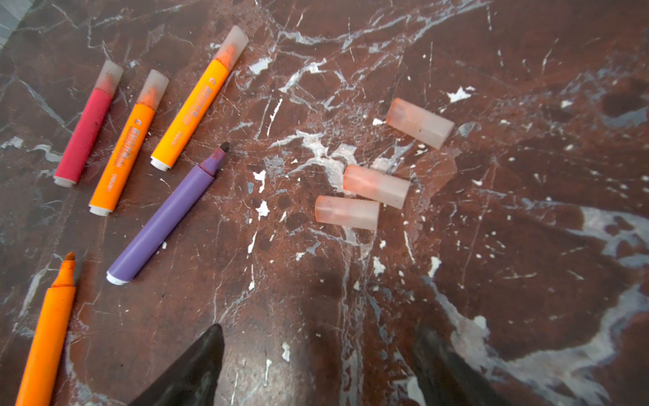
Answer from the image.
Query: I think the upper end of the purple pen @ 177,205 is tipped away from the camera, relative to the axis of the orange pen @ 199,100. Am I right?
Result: No.
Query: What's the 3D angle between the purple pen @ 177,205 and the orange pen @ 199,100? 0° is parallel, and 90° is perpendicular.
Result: 13°.
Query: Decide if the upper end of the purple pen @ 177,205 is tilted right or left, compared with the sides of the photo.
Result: Right.
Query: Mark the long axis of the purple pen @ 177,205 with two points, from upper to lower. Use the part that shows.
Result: 228,143 and 113,283
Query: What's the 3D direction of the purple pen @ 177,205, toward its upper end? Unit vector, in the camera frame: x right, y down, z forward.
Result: (0.63, -0.77, 0.11)
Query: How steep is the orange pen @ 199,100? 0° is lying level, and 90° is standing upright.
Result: 0°.
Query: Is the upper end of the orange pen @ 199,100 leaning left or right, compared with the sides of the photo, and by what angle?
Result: 31° right.
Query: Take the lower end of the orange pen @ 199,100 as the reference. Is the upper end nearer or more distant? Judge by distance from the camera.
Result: More distant.
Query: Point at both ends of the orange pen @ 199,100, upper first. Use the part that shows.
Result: 242,30 and 157,168
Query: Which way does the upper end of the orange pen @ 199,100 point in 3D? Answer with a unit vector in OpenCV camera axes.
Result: (0.44, -0.88, 0.18)
